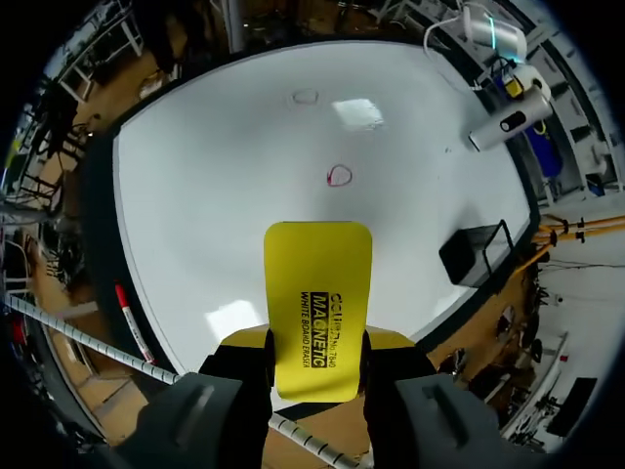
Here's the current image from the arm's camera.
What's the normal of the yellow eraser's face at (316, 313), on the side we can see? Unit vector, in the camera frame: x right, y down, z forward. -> [-0.05, 0.01, -1.00]
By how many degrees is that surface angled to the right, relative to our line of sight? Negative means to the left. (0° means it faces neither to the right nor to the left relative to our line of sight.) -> -2
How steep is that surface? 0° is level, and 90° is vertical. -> 10°
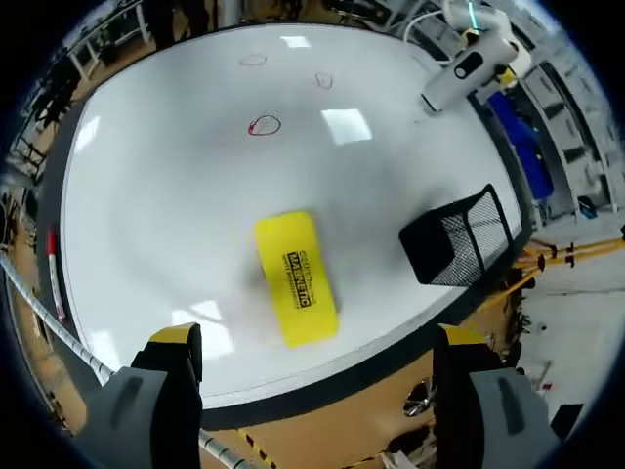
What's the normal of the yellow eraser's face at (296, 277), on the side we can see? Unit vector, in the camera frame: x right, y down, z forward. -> [0.19, -0.15, -0.97]
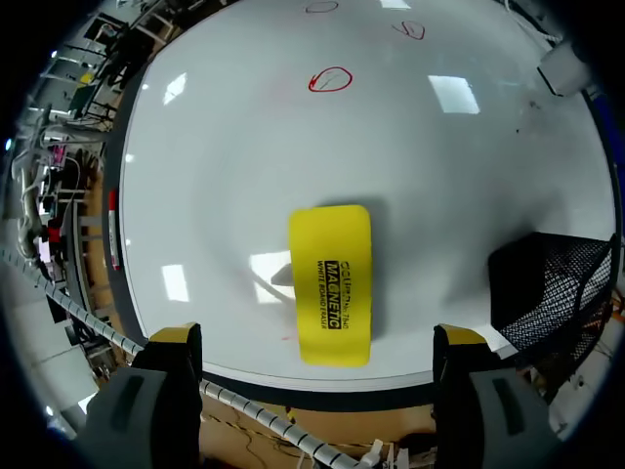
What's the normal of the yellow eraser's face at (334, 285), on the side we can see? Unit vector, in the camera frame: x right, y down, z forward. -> [-0.27, 0.06, -0.96]
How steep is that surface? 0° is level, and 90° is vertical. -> 2°
